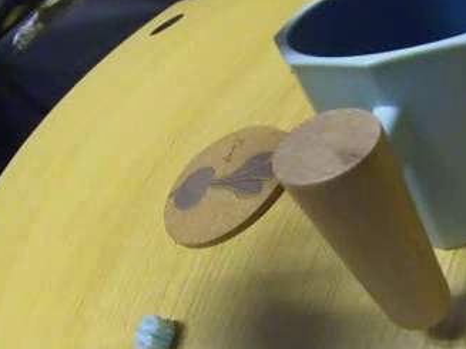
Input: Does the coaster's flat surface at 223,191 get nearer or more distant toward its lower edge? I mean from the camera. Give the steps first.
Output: Normal (right, down, forward): [-0.55, -0.58, -0.60]
Result: nearer
